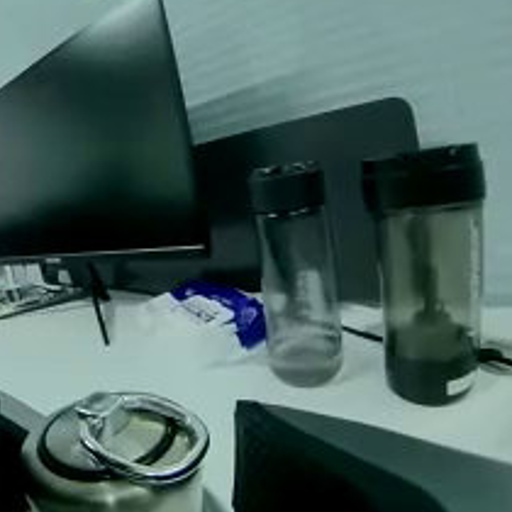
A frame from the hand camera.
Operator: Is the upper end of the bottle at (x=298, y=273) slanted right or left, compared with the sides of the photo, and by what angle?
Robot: left by 6°
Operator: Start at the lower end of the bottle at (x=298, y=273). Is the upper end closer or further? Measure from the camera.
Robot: closer
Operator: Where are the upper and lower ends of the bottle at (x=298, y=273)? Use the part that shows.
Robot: (x=283, y=165) and (x=305, y=386)
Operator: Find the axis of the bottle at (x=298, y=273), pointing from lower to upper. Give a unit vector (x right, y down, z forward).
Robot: (-0.13, -0.96, -0.25)
